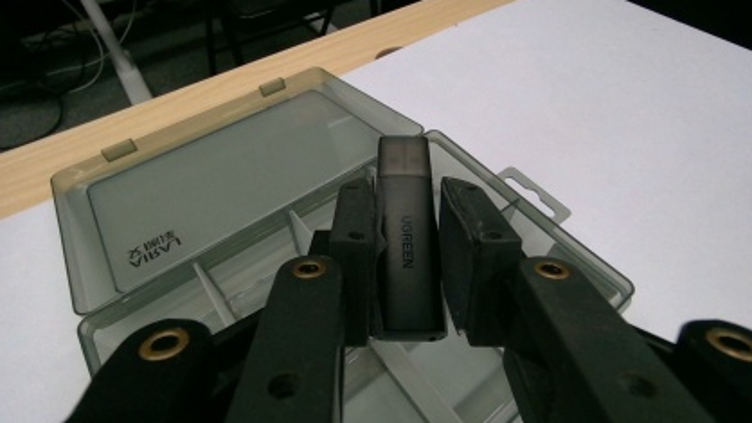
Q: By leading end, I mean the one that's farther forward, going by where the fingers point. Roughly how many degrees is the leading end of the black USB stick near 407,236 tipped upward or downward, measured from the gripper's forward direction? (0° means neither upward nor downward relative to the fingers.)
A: Up by 44°
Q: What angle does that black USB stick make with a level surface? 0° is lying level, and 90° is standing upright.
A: 8°
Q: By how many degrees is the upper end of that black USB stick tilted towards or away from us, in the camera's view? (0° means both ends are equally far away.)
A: Away by 27°
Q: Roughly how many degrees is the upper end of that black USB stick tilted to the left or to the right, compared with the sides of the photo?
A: Left by 3°
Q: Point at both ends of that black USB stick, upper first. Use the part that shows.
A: 402,136 and 412,340
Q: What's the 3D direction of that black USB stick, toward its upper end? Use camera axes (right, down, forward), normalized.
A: x=-0.01, y=-0.88, z=0.48
